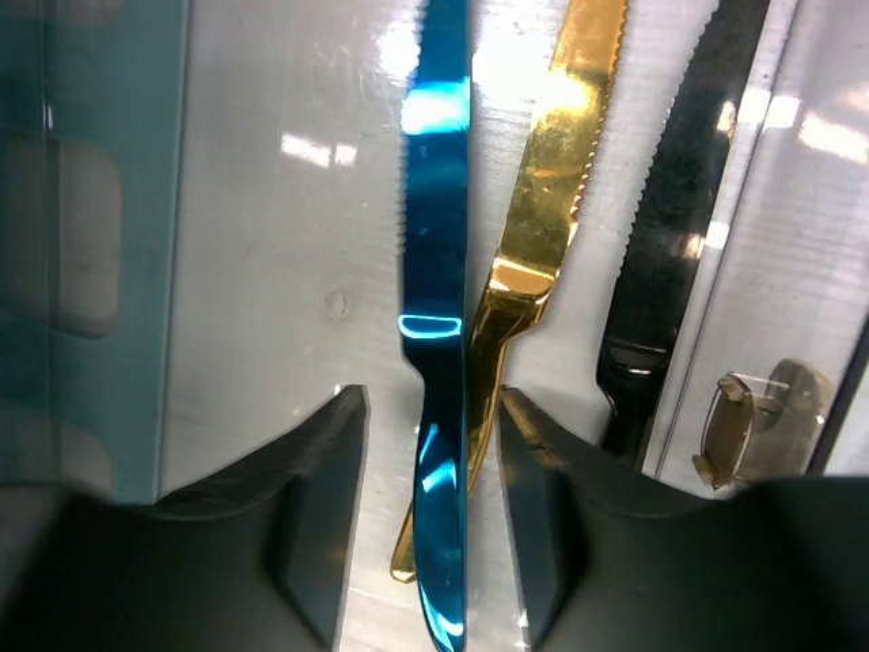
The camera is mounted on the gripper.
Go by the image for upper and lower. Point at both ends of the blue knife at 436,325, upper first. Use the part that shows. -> 428,0 and 443,651
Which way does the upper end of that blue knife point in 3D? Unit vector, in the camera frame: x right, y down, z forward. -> [-0.02, -0.99, -0.10]
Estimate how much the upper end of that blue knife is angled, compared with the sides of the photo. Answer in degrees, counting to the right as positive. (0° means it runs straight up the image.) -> -1
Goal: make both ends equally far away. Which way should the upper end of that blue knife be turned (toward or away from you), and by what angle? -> turn it 8° away from me
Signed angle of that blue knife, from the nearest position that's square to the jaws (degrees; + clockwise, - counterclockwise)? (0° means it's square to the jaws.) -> -1
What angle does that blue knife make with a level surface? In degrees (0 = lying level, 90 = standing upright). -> 6°
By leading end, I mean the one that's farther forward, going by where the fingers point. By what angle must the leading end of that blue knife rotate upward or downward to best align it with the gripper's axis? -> turn it 47° down
